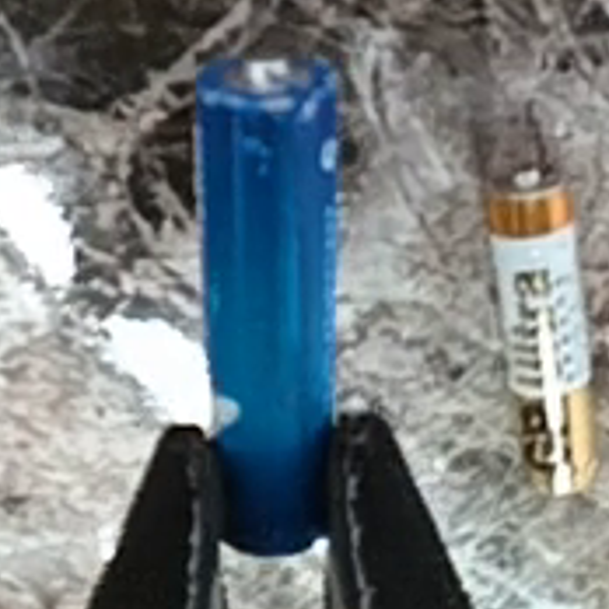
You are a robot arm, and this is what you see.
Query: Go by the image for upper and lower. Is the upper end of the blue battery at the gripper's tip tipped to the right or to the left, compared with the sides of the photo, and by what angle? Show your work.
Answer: Ends: upper (264, 60); lower (273, 554)
Result: Left by 1 degree
